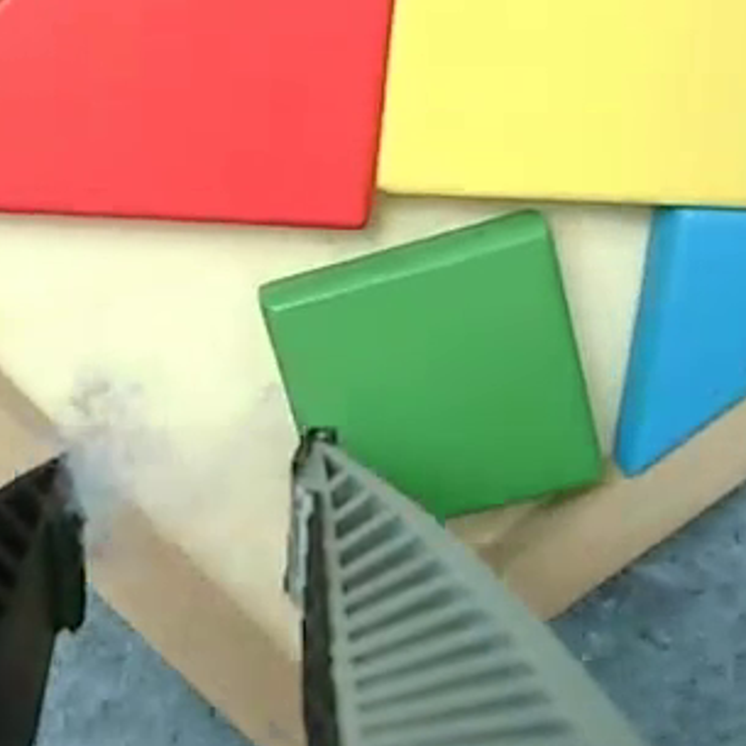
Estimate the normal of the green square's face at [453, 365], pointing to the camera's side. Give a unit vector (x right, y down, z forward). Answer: [0.12, 0.36, -0.93]
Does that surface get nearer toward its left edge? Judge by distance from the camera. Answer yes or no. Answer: Yes.
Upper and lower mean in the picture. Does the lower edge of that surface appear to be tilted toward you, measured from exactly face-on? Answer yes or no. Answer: No.
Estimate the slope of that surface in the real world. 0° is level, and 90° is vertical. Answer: 1 degree.
